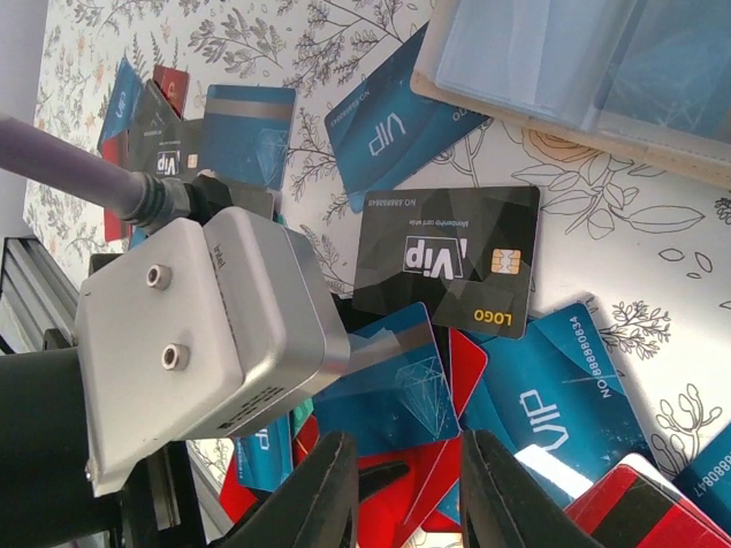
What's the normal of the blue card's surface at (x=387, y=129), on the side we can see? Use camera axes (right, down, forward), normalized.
[-0.69, -0.01, -0.72]
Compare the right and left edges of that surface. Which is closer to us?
Right
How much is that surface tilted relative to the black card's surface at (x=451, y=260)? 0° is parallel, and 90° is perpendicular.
6°
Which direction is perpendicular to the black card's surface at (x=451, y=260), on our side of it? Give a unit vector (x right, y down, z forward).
[-0.68, -0.11, -0.72]
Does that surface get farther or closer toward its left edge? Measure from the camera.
Farther
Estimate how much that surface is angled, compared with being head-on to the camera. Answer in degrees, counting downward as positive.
-9
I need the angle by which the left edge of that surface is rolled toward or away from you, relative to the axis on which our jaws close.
Away by 37°
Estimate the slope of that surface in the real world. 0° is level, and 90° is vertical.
3°
